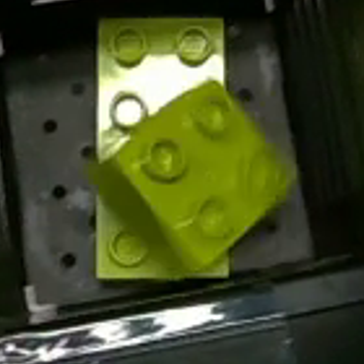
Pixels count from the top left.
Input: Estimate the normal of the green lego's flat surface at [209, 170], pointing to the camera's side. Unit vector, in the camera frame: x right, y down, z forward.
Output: x=0.17, y=0.09, z=-0.98
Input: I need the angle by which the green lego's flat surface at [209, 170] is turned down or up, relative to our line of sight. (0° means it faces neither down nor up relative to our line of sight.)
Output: 5° down
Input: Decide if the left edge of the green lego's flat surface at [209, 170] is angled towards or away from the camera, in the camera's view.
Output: towards
